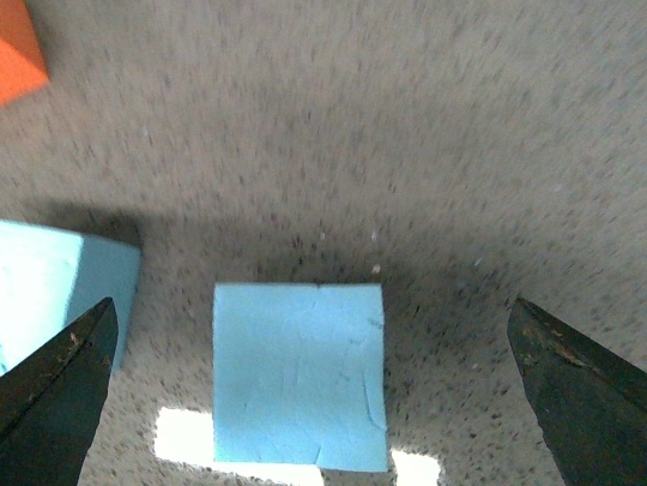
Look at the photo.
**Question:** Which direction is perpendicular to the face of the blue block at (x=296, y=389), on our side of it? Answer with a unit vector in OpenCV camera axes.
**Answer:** (0.01, -0.16, -0.99)

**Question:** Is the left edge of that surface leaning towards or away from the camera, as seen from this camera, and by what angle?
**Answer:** 3 degrees away from the camera

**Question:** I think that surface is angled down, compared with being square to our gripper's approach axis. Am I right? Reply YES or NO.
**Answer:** NO

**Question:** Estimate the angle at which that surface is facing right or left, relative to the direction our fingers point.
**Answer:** 10 degrees left

